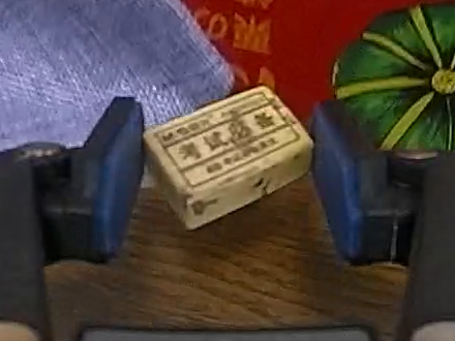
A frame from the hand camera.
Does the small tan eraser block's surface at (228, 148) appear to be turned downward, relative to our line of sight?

no

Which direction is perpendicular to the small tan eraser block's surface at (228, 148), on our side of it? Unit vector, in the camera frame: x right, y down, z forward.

[0.05, -0.60, -0.80]

